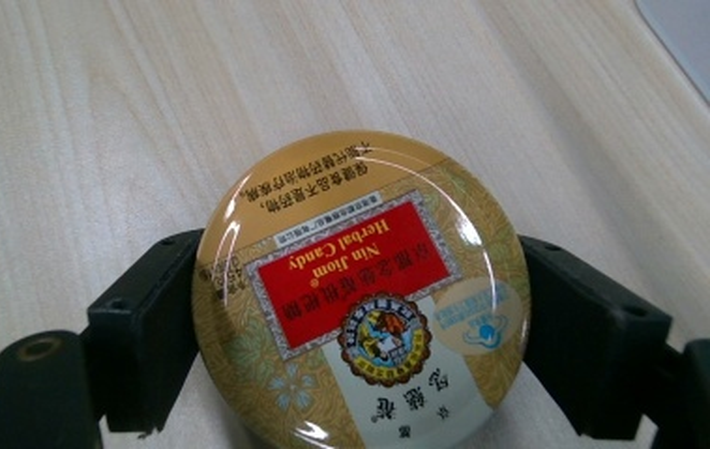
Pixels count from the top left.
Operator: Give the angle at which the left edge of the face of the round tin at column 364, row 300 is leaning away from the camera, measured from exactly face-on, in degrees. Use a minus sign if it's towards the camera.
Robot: -6
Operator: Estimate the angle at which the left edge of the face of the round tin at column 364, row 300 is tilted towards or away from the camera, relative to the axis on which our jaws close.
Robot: Away by 1 degree
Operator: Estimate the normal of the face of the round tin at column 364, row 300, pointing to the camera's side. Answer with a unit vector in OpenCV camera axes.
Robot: [0.08, -0.19, -0.98]
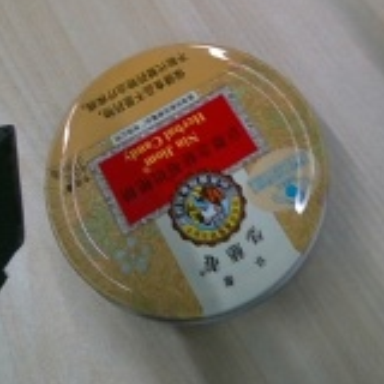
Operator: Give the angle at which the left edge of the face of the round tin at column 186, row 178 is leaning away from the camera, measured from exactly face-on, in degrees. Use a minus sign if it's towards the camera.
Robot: 7
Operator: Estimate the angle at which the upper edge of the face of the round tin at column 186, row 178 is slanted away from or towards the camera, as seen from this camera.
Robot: Away by 15 degrees
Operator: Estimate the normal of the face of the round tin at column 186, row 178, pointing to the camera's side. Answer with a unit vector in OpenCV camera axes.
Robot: [-0.10, -0.24, -0.97]
